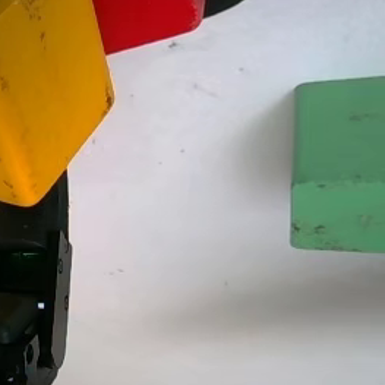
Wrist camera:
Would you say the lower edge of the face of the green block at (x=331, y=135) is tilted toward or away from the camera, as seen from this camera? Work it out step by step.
Normal (right, down, forward): x=-0.14, y=-0.55, z=-0.82
Result: toward
